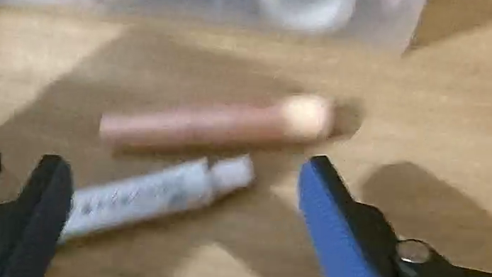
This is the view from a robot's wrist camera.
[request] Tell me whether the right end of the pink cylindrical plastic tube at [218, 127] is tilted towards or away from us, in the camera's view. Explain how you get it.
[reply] Ends: right [335, 119]; left [100, 132]
Axis, left to right (right, down, forward): x=0.99, y=-0.05, z=-0.09
Result: Towards.
